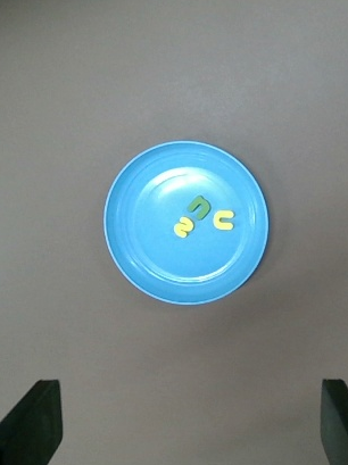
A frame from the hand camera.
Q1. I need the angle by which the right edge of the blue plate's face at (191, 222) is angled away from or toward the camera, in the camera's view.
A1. toward by 9 deg

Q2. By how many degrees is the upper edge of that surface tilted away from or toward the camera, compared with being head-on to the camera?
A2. toward by 8 deg

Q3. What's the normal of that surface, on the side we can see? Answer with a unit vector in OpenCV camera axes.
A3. (-0.19, 0.16, -0.97)

